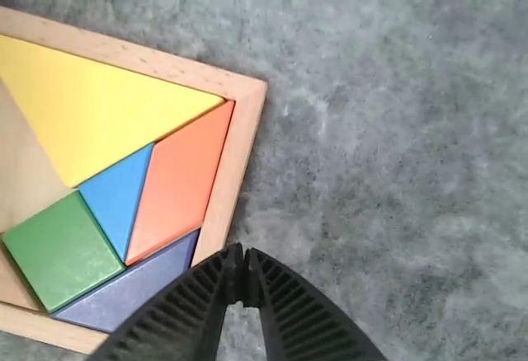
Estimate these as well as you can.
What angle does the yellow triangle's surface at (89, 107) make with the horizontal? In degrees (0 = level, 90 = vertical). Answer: 1°
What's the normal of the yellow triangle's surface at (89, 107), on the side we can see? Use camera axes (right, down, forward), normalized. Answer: x=-0.02, y=0.01, z=-1.00
